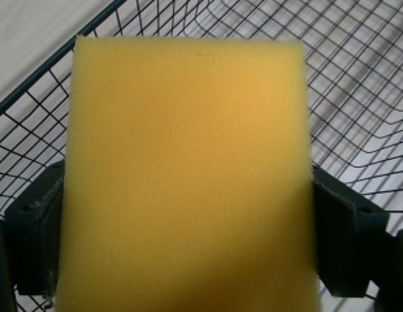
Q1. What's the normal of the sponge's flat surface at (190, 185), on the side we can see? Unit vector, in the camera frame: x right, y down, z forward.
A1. (0.20, -0.10, -0.97)

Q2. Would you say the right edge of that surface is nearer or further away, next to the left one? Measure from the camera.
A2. Further away

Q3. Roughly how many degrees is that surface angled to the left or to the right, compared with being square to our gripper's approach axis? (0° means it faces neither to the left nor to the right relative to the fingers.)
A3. To the right by 2°

